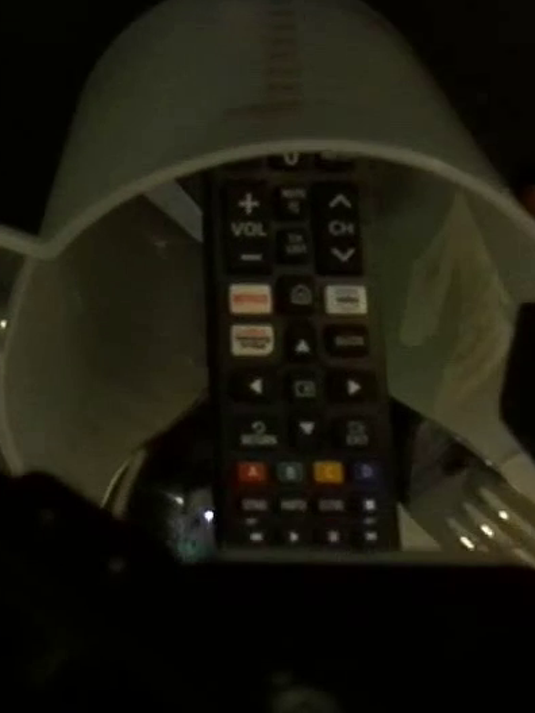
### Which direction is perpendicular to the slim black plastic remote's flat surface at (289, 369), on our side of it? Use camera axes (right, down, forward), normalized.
(0.23, -0.11, -0.97)

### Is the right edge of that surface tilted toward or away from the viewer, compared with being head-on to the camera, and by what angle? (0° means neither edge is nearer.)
14° away.

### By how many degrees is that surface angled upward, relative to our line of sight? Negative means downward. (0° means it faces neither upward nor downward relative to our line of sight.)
6

